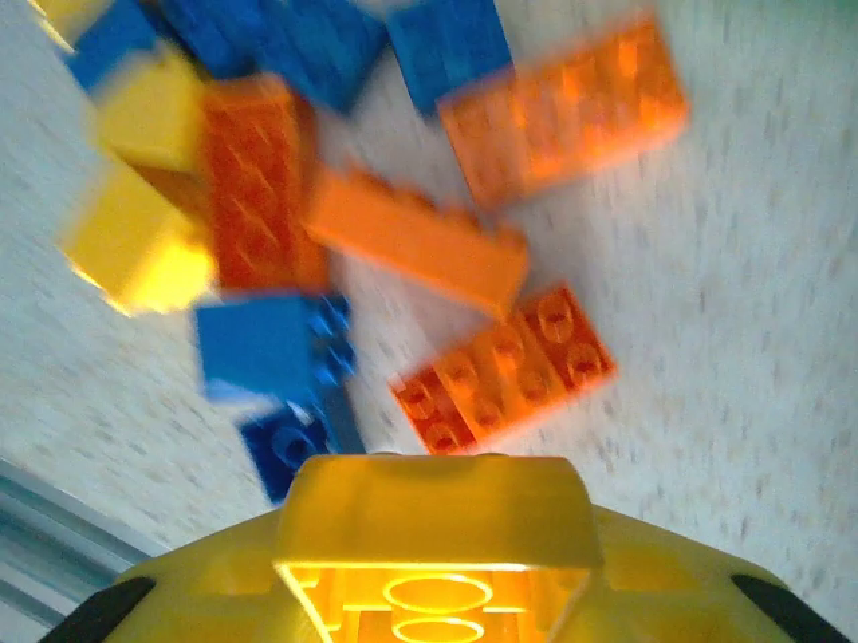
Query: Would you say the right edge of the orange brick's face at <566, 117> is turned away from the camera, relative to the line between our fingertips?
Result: No
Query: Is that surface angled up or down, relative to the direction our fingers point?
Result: Up
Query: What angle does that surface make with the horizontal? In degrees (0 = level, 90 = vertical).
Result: 2°
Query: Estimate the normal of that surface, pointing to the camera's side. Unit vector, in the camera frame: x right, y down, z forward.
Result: (-0.22, 0.07, -0.97)
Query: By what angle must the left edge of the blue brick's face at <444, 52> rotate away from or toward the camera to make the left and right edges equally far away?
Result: Turn it toward the camera by 12°
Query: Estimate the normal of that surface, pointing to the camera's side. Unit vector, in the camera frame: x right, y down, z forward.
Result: (-0.22, 0.09, -0.97)
